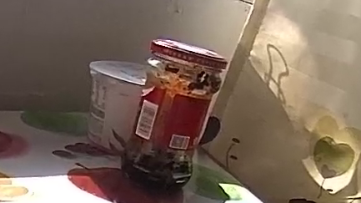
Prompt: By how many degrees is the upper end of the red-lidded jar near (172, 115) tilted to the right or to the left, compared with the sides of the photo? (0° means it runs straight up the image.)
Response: Right by 17°.

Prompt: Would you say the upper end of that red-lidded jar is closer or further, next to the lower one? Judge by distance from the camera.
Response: Closer.

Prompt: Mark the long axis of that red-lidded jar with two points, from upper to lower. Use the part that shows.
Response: (194, 45) and (151, 186)

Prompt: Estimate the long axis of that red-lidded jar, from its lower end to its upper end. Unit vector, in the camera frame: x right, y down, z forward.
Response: x=0.28, y=-0.94, z=-0.19

